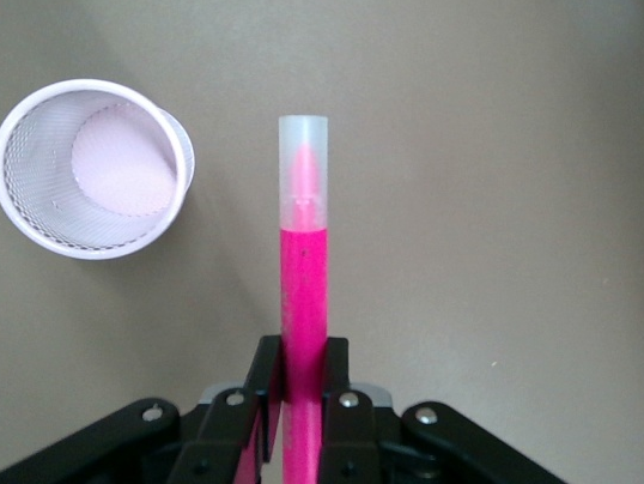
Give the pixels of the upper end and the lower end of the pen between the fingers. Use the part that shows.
<302, 116> and <306, 483>
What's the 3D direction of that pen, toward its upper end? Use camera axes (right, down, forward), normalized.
[-0.01, -0.99, -0.17]
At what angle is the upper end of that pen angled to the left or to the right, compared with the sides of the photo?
To the left by 1°.
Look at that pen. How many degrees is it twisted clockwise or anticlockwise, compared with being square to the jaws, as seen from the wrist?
0°.
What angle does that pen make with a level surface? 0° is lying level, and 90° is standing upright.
3°.
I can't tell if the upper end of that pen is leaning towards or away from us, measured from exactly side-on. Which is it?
Towards us.
